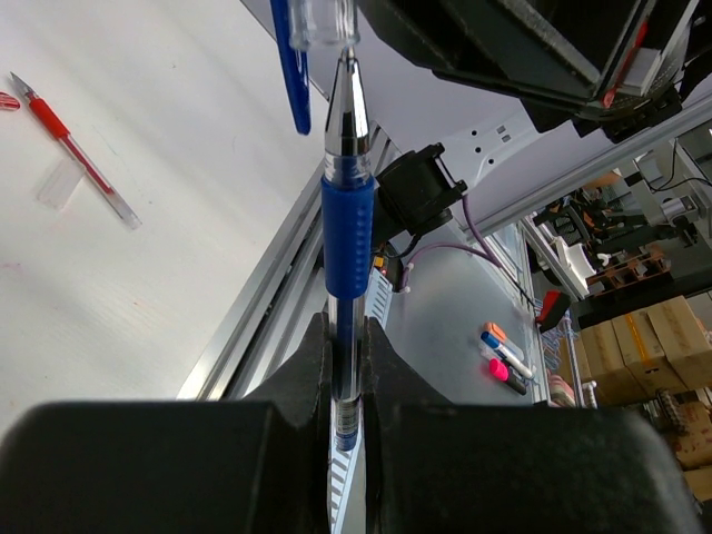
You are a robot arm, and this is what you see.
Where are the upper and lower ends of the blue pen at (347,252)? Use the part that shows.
(349,47) and (346,450)

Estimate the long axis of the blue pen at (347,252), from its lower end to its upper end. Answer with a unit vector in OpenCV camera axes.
(0.02, -0.77, -0.64)

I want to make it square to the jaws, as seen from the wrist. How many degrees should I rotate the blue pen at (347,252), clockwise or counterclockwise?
Turn it 1 degree counterclockwise.

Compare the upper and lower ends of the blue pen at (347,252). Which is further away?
Lower.

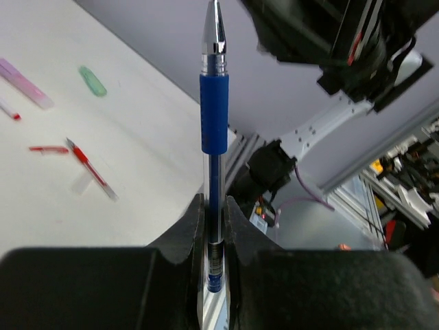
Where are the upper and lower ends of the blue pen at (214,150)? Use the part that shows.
(212,0) and (216,292)

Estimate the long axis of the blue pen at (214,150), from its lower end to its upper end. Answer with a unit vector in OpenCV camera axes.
(0.00, -0.88, -0.48)

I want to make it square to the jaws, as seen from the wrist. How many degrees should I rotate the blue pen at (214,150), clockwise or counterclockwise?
Turn it 1 degree clockwise.

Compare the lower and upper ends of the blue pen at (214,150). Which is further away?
Lower.

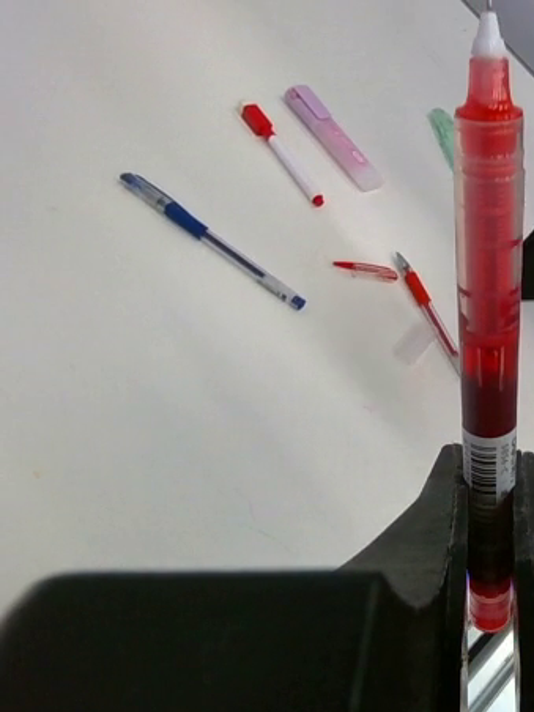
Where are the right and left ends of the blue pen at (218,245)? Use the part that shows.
(302,307) and (122,173)

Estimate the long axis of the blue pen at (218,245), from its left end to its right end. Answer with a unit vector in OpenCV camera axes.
(0.78, 0.60, -0.19)

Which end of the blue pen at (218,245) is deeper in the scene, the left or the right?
Left.

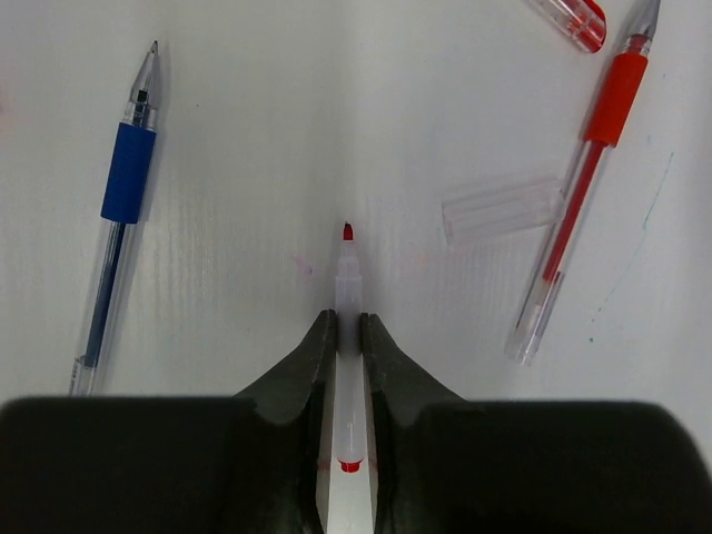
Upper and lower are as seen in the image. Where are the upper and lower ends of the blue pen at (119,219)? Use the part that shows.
(155,41) and (85,395)

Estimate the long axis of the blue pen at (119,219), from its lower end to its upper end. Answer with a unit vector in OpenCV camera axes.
(0.29, -0.94, -0.17)

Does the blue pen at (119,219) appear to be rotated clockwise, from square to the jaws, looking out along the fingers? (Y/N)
Y

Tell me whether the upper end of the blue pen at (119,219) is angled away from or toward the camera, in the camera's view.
Toward.

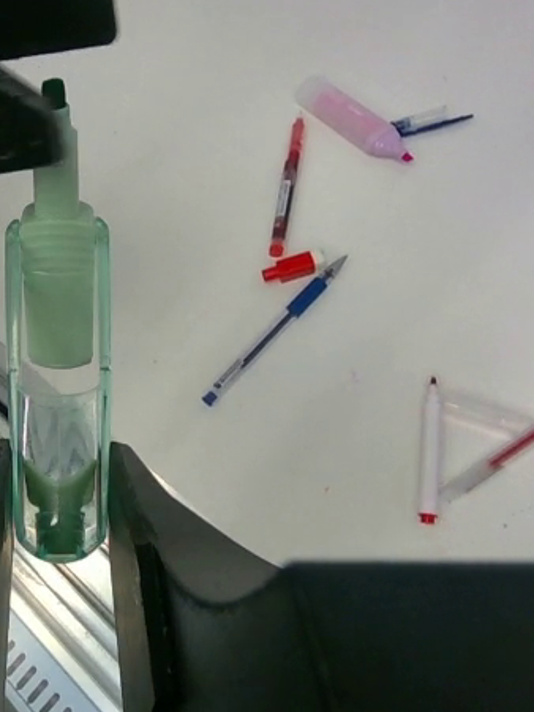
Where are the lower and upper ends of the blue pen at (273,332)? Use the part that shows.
(204,402) and (347,256)

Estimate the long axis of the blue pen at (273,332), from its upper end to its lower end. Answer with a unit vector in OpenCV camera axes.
(-0.67, 0.71, -0.21)

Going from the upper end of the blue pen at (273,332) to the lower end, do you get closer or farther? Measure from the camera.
Closer.

